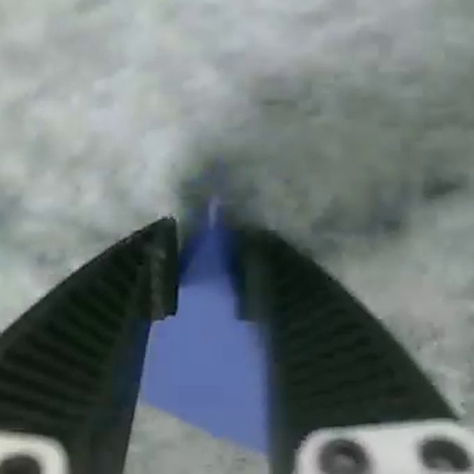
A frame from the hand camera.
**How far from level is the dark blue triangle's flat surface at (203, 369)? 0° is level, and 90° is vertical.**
3 degrees

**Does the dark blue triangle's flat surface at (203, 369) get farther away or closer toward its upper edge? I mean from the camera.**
Closer

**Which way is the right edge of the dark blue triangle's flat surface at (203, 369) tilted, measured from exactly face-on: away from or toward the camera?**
Toward

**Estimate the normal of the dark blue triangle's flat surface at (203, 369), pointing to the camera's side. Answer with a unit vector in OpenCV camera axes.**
[-0.09, 0.60, -0.79]

